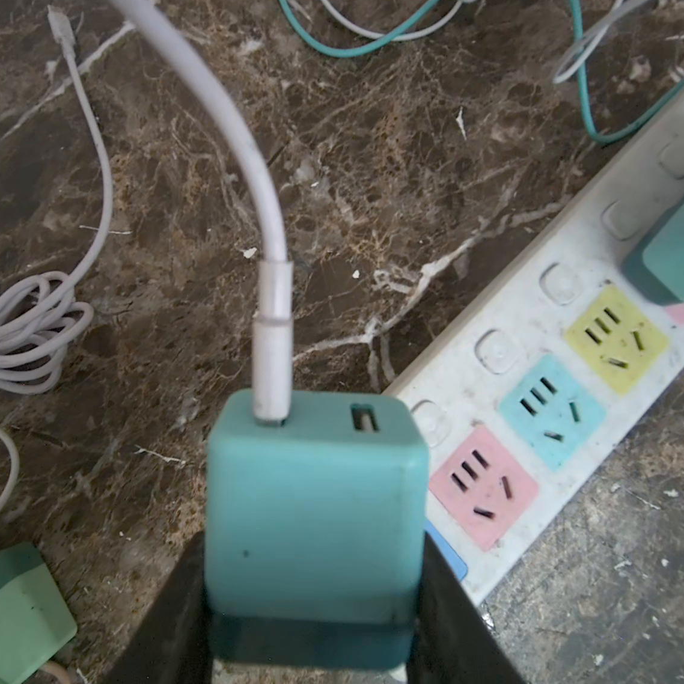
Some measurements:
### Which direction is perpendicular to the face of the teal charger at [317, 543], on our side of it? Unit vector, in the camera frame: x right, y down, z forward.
(0.07, 0.22, -0.97)

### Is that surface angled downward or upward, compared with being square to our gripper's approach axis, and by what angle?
17° upward

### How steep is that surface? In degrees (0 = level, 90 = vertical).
20°

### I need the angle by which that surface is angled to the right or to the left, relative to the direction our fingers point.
2° to the left

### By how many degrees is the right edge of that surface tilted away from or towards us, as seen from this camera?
0°

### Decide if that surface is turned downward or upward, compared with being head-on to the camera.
downward

